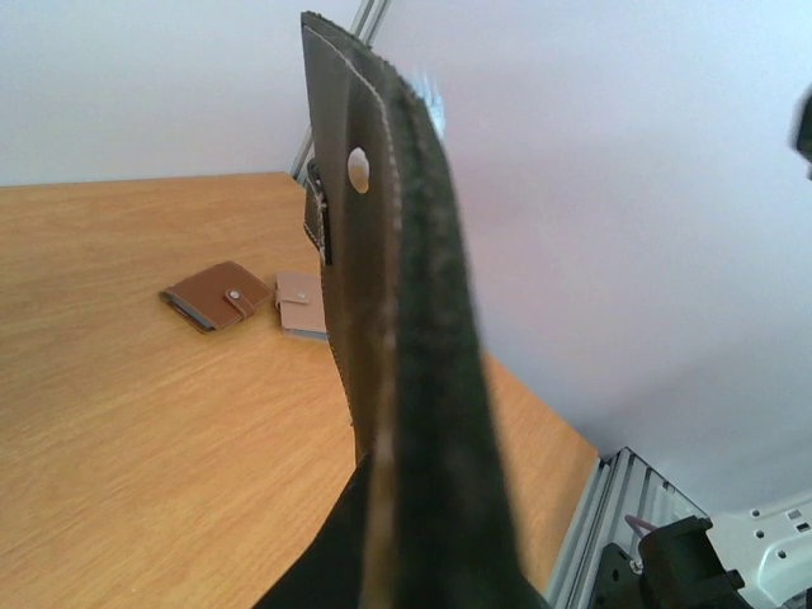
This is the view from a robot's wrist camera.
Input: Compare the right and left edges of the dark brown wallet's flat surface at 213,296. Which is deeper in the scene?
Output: Right.
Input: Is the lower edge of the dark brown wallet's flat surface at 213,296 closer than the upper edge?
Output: Yes.
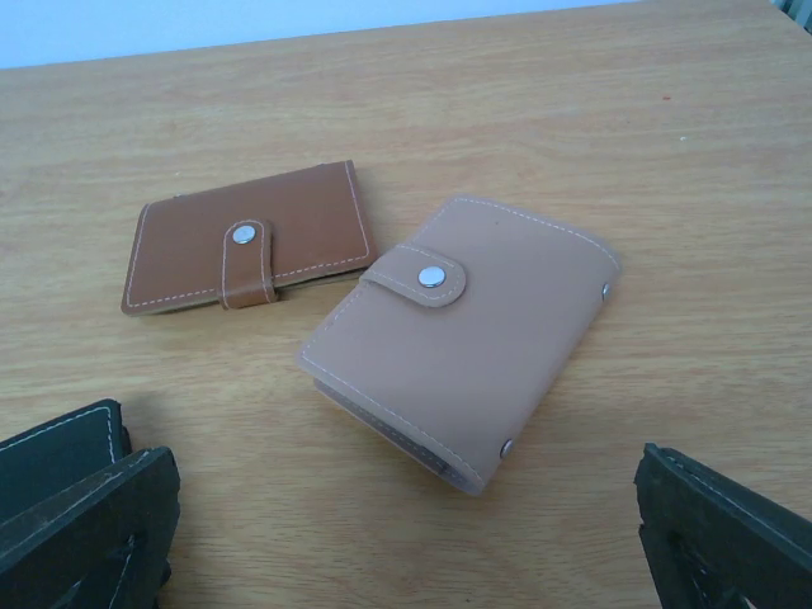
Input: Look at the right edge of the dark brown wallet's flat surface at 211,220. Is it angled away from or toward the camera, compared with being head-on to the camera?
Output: Toward.
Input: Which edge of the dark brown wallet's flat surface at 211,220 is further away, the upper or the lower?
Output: Upper.
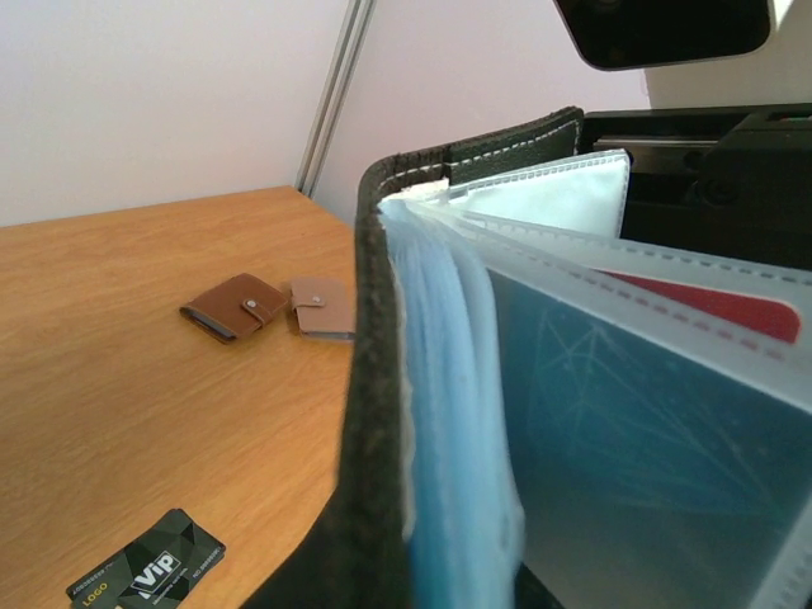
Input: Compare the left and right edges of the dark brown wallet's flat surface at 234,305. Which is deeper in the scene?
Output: Right.
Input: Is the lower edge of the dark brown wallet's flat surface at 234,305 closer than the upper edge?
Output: Yes.
